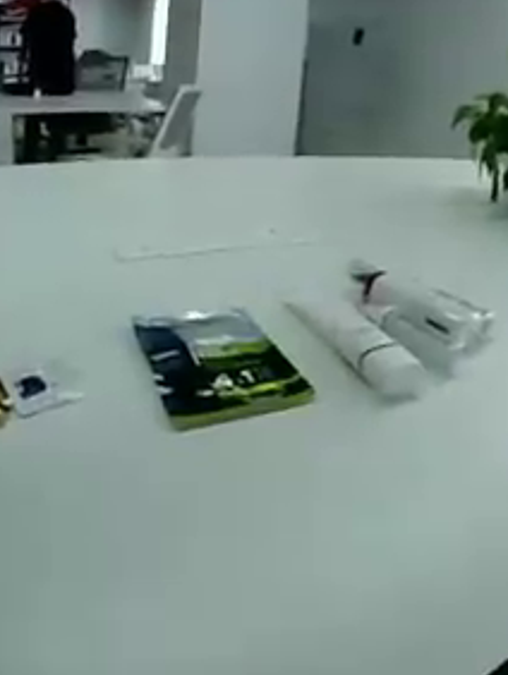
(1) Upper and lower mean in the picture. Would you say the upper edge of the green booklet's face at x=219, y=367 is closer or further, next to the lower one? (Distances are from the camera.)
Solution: Further.
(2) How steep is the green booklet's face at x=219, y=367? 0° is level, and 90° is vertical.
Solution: 1 deg.
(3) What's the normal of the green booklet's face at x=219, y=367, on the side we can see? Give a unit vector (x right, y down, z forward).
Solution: (0.09, -0.85, -0.53)
